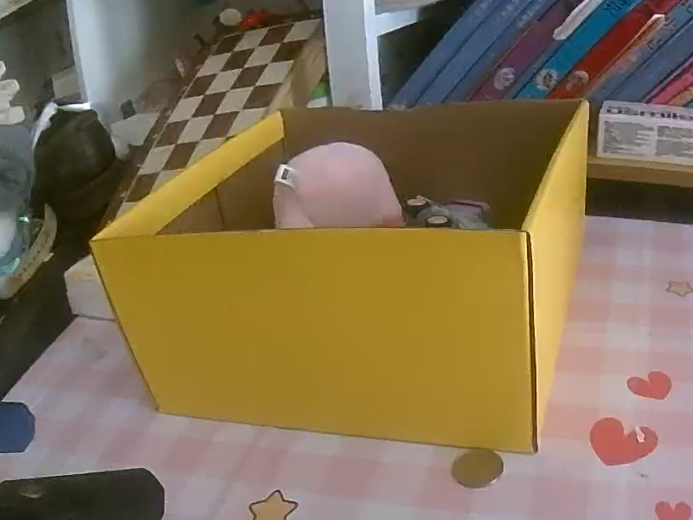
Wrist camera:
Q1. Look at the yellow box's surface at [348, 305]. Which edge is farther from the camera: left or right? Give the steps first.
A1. Normal (right, down, forward): (-0.39, 0.48, -0.78)
Result: left

